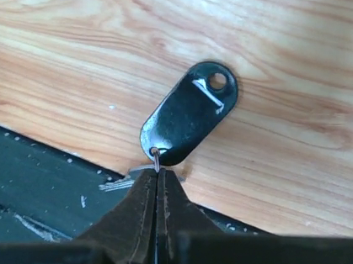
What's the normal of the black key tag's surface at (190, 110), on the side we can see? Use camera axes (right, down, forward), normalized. (-0.40, 0.43, -0.81)
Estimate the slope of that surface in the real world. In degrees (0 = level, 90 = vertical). 3 deg
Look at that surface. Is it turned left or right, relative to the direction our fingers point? Left
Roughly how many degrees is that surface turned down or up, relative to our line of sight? 24 deg down
